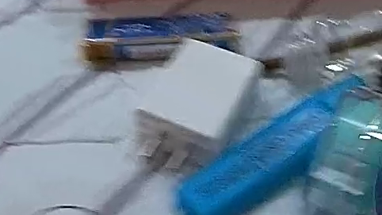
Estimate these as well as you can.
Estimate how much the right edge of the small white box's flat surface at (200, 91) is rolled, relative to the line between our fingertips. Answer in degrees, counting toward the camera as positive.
2
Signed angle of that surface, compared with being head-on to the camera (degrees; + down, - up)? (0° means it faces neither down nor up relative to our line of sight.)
-43
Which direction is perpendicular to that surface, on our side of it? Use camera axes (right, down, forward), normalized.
(0.01, -0.65, -0.76)
